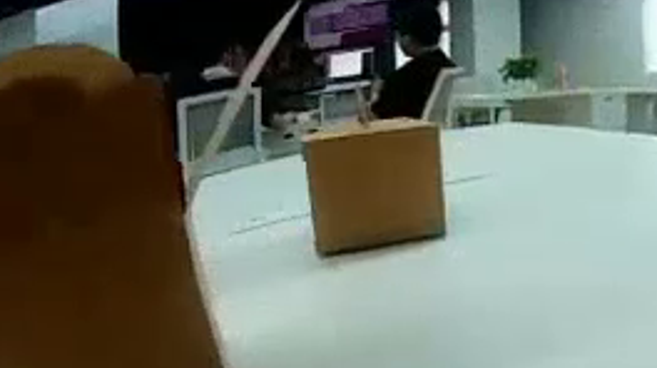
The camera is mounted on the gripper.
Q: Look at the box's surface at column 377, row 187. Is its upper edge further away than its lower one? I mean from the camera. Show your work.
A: Normal (right, down, forward): [0.02, 0.15, -0.99]
Result: No.
